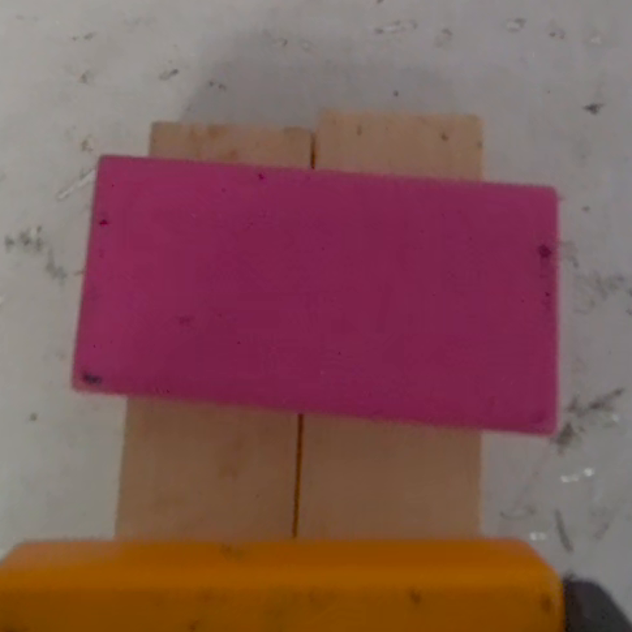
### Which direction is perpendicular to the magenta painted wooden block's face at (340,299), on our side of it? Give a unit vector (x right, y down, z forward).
[-0.01, -0.05, -1.00]

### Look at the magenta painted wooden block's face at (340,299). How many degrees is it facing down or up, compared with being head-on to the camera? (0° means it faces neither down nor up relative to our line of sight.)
4 degrees up

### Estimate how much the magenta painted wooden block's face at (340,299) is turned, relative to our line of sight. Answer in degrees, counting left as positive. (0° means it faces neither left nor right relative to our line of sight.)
-1

